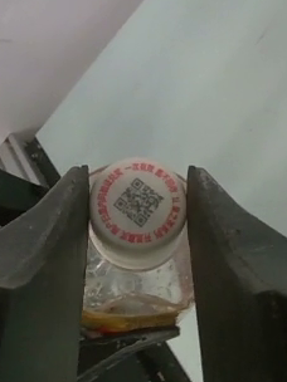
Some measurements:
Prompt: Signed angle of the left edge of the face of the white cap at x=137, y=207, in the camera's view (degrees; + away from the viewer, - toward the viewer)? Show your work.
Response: Normal (right, down, forward): x=-0.01, y=-0.37, z=-0.93
Result: 1

